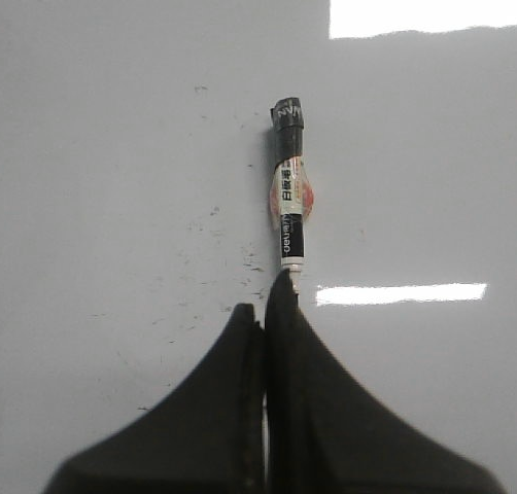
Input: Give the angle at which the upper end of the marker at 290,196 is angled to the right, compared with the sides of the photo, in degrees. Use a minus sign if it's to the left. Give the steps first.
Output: Ends: upper 288,98; lower 292,292
Result: -1
